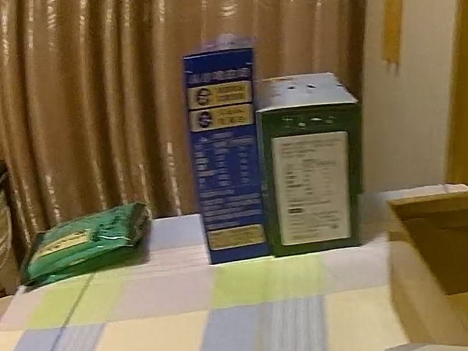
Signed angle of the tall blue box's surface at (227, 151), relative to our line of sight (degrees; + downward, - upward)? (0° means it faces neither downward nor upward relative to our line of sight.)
16
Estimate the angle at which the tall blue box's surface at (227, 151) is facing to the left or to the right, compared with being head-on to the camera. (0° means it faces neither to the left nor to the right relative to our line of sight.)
4 deg to the left
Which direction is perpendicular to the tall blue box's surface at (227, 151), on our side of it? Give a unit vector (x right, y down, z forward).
[-0.05, 0.33, -0.94]
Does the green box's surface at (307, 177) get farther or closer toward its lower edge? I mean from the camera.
farther
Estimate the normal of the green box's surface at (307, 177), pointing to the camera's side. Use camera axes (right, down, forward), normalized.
[-0.08, 0.33, -0.94]
